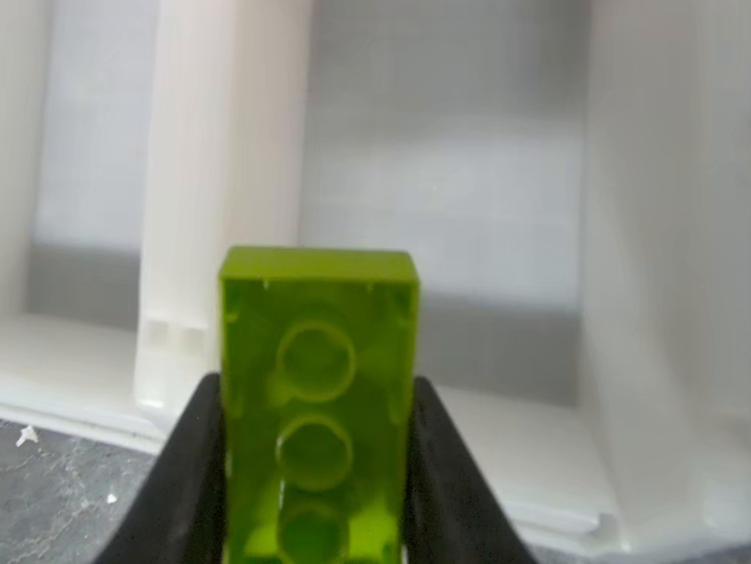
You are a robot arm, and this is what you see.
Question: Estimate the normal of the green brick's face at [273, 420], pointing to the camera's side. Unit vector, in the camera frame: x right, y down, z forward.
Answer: x=0.08, y=0.35, z=-0.93

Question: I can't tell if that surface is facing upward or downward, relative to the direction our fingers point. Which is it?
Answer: up

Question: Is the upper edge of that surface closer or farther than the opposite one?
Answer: closer

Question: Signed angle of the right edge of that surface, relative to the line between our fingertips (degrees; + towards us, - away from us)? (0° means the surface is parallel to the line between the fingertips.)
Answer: 2

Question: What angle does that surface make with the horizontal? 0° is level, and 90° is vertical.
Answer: 14 degrees

